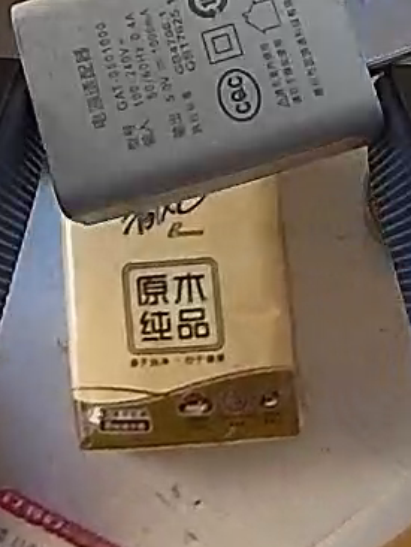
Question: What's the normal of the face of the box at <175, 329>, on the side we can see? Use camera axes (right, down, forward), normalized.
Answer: [-0.15, -0.01, -0.99]

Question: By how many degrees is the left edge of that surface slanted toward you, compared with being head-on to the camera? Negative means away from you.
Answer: -10

